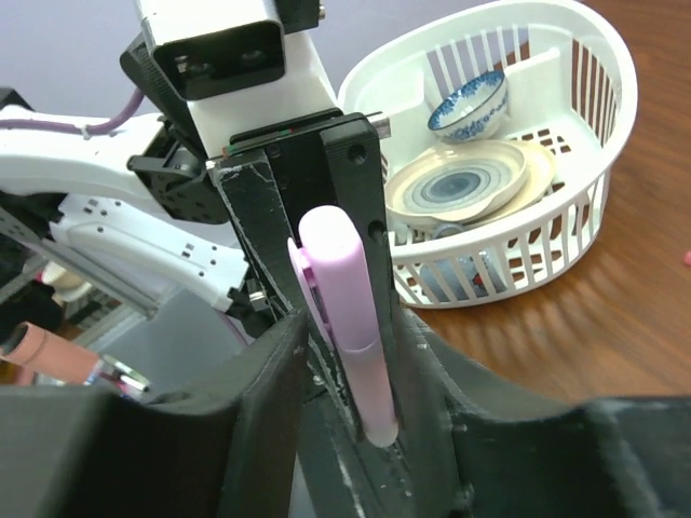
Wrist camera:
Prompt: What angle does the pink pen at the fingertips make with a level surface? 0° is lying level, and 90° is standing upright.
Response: 73°.

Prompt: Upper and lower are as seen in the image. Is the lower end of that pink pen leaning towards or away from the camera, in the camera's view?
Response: Away from the camera.

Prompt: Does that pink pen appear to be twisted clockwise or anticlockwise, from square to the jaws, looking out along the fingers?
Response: Anticlockwise.

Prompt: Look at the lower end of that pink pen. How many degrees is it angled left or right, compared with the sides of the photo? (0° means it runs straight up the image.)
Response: 18° right.

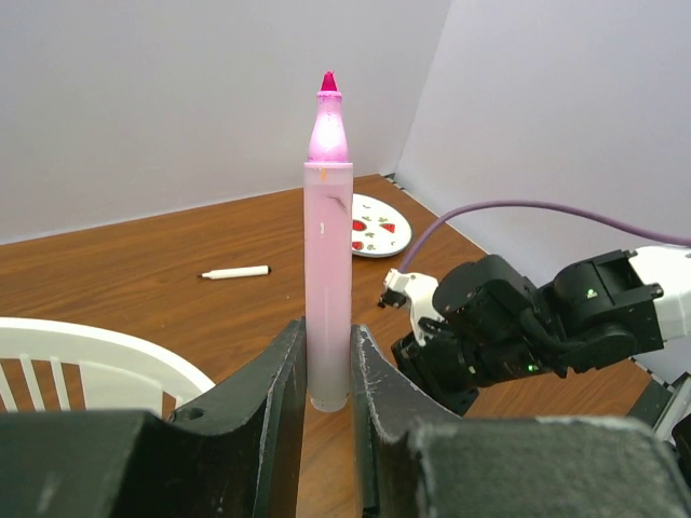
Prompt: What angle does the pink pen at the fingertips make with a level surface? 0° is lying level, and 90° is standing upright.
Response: 59°.

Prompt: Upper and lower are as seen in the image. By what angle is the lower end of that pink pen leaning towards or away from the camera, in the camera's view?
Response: 9° away from the camera.

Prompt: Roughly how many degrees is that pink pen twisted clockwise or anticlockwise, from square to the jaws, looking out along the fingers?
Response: 0°.

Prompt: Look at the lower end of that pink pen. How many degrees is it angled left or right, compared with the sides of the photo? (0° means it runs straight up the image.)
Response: 0°.

